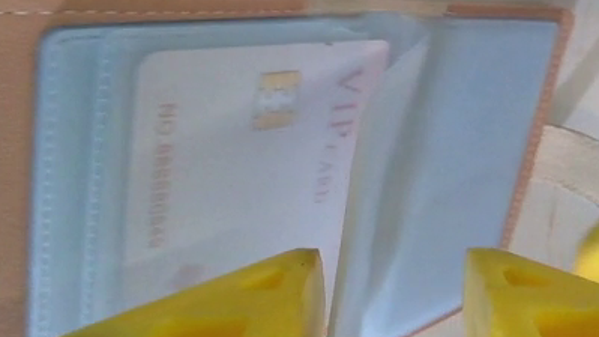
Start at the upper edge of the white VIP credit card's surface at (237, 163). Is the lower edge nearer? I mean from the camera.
Nope

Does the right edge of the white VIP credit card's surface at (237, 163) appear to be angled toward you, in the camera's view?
Nope

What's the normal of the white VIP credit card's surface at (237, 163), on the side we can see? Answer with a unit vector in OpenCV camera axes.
[0.57, 0.43, -0.69]

